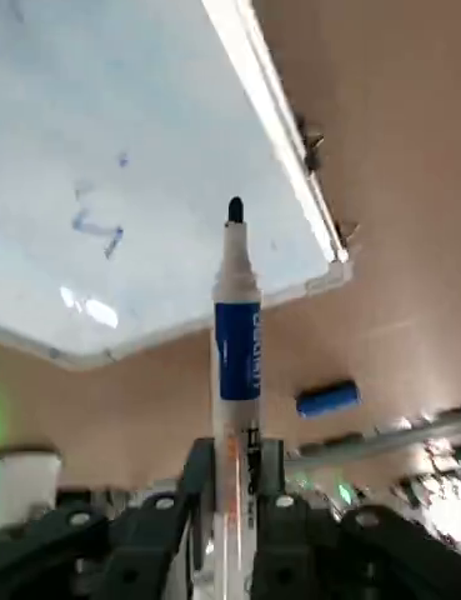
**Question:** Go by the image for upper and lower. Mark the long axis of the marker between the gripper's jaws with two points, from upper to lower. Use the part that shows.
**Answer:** (235, 198) and (239, 599)

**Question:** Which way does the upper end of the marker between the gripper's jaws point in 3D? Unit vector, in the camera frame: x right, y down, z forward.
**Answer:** (-0.01, -1.00, -0.02)

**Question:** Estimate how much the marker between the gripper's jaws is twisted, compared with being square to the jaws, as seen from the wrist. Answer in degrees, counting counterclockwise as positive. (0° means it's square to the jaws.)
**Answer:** 0

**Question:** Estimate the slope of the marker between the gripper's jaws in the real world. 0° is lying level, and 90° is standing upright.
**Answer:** 61°

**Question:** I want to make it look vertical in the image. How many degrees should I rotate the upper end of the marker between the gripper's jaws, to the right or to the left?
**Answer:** 0°

